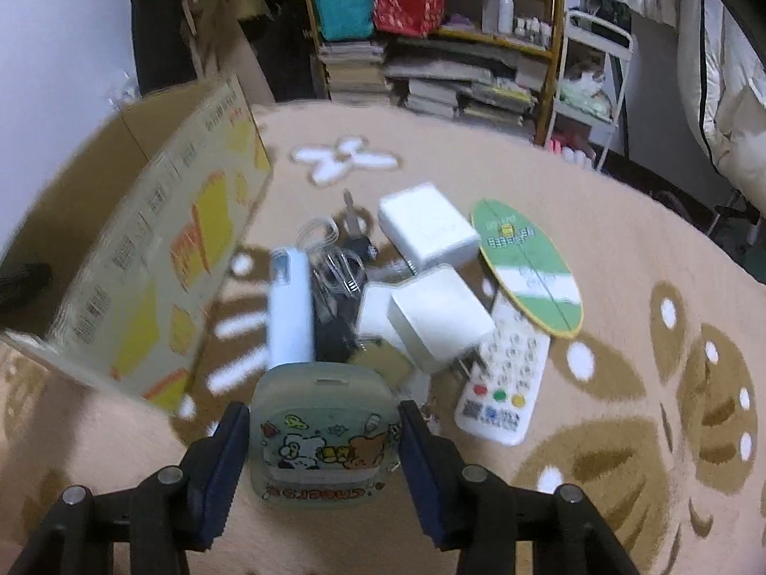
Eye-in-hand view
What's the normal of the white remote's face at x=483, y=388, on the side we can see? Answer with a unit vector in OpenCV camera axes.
(-0.26, -0.66, -0.71)
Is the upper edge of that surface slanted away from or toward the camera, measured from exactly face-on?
away
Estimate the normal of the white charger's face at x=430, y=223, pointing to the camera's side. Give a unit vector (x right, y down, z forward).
(-0.03, -0.53, -0.85)
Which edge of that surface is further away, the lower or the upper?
upper
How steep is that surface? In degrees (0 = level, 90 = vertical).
3 deg
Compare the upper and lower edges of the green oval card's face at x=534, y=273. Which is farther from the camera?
upper
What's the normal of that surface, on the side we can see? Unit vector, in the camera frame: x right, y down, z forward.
(-0.26, -0.66, -0.71)
